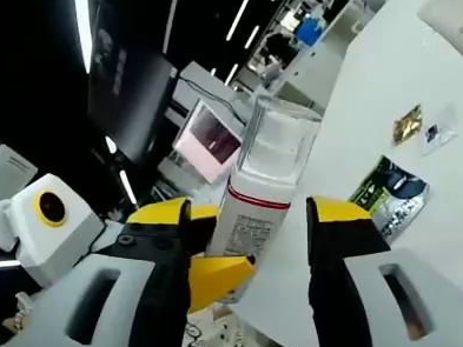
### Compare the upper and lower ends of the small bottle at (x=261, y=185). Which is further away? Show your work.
Ends: lower (x=230, y=264); upper (x=290, y=103)
Axis, upper to lower (right, down, forward): x=-0.28, y=0.88, z=0.37
Result: lower

